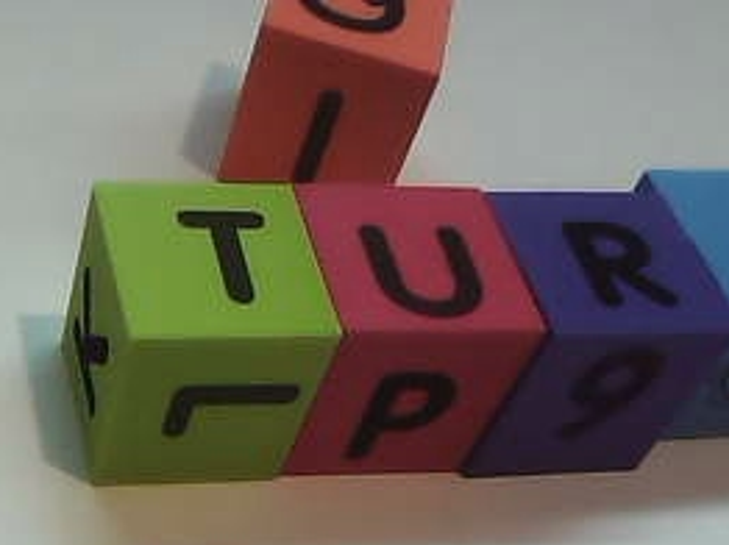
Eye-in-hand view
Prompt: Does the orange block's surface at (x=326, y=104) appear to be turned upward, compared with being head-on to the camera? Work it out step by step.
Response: Normal (right, down, forward): (-0.10, 0.59, -0.80)
Result: No

